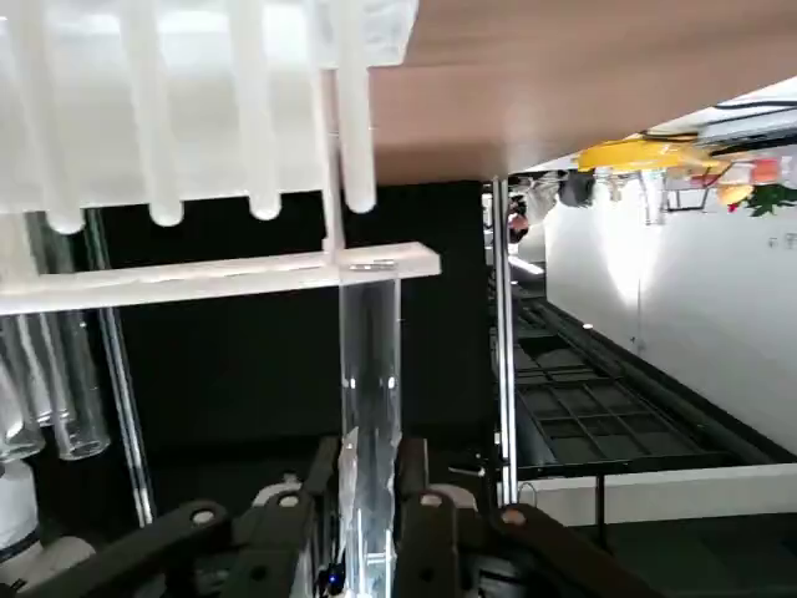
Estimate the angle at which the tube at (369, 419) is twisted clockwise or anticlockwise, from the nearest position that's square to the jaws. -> 1 deg clockwise
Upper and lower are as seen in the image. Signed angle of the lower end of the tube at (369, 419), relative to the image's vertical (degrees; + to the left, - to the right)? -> 1
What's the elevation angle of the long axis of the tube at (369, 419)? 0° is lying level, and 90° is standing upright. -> 81 deg
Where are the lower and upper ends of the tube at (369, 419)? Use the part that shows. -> (367, 597) and (372, 264)
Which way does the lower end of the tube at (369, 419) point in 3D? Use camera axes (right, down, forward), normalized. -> [-0.02, 1.00, 0.06]
